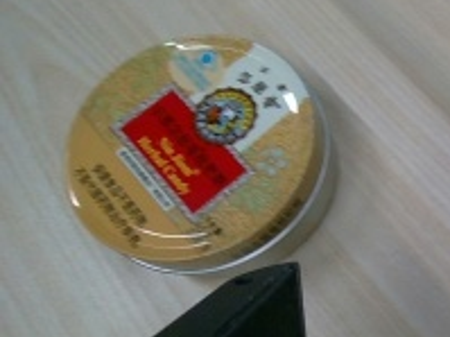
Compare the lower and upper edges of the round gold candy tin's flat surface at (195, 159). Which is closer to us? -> lower
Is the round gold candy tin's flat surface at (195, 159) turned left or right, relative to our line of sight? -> left
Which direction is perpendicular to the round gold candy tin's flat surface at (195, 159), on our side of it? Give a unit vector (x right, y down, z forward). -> x=-0.44, y=-0.40, z=-0.80
